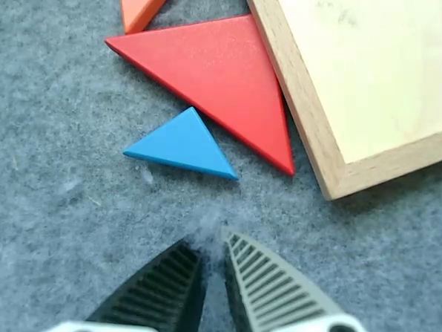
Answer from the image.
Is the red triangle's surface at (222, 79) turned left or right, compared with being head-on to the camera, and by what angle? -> left by 7 deg
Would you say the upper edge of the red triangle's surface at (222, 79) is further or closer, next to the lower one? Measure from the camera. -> further
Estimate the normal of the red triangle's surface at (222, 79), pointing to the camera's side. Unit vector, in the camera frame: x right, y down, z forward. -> (-0.12, -0.16, -0.98)
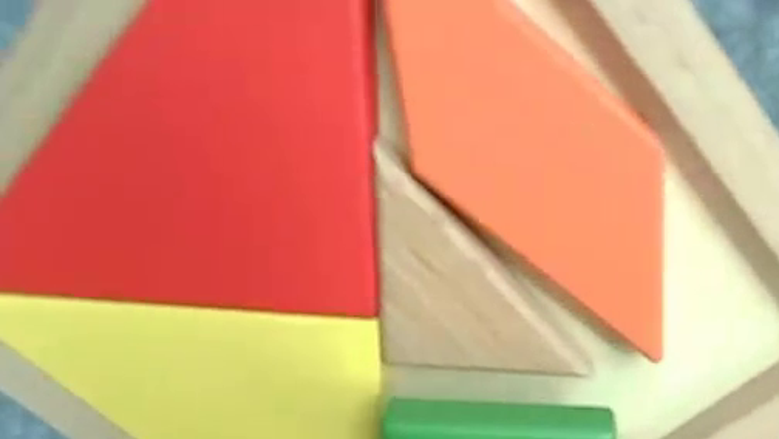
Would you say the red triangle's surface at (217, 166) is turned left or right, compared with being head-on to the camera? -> left
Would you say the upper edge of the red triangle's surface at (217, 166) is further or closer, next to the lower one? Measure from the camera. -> closer
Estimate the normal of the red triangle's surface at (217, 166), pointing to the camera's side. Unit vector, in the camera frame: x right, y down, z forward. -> (-0.20, 0.28, -0.94)
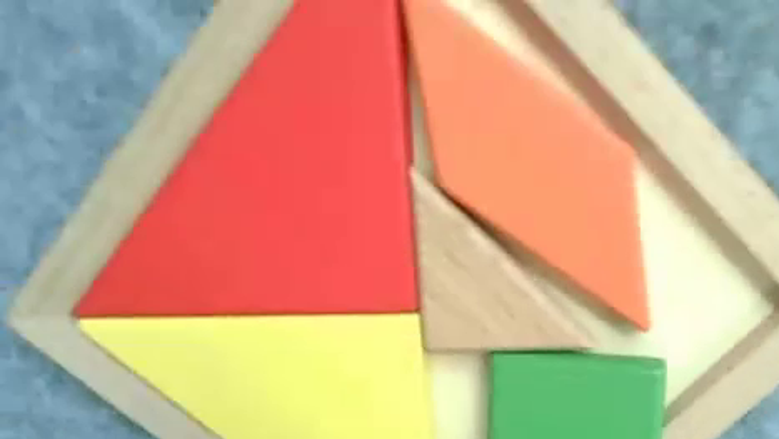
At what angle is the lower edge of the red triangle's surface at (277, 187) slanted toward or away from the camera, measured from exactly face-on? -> away by 8 deg
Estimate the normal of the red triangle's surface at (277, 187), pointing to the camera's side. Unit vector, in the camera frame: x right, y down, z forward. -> (-0.24, 0.15, -0.96)
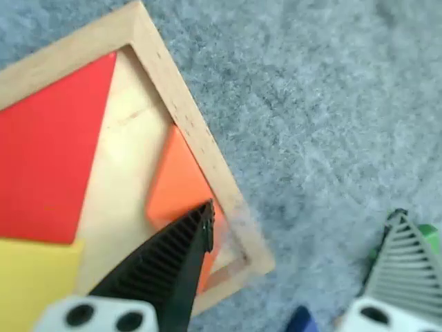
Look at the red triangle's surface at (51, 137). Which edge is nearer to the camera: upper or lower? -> upper
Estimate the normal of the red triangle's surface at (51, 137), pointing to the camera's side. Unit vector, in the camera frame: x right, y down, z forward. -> (0.30, 0.29, -0.91)
